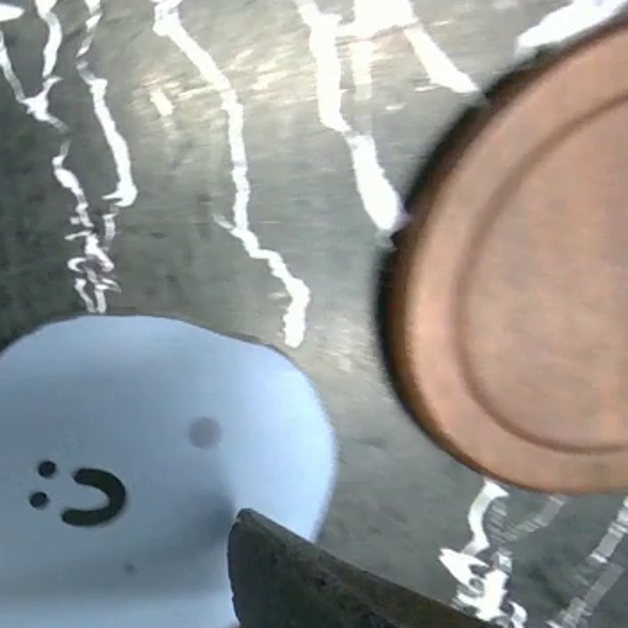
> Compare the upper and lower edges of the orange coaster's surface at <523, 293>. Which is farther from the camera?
The lower edge
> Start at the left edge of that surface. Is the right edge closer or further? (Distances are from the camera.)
Further
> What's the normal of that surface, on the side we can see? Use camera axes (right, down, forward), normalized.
(0.36, 0.22, -0.91)
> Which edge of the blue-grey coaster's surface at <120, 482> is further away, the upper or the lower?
The lower edge
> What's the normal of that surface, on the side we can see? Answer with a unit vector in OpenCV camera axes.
(0.34, 0.23, -0.91)
